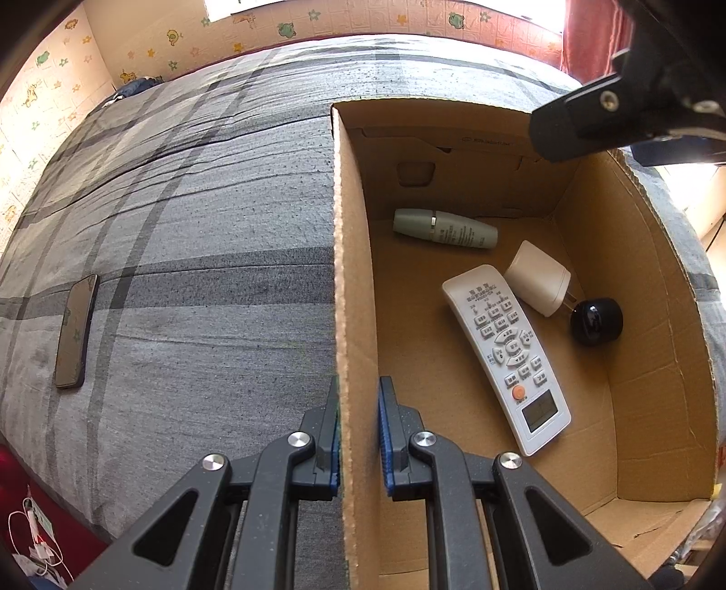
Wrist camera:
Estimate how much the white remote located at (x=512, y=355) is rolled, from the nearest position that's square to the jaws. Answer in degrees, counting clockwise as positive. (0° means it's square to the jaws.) -27
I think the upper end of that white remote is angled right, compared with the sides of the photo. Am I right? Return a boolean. False
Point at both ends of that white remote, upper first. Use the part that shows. (x=466, y=268) and (x=548, y=446)
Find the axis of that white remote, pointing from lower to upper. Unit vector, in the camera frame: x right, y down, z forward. [-0.39, -0.85, 0.35]
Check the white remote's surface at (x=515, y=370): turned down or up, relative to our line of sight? Up.
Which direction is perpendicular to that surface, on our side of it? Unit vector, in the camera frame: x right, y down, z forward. [0.00, -0.38, -0.92]
